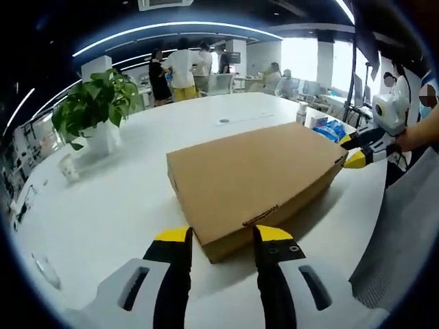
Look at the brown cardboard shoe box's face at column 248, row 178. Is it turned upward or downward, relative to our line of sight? Up.
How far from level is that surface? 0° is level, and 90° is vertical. 2 deg.
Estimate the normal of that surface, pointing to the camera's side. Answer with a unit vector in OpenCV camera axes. (-0.03, -0.78, -0.62)
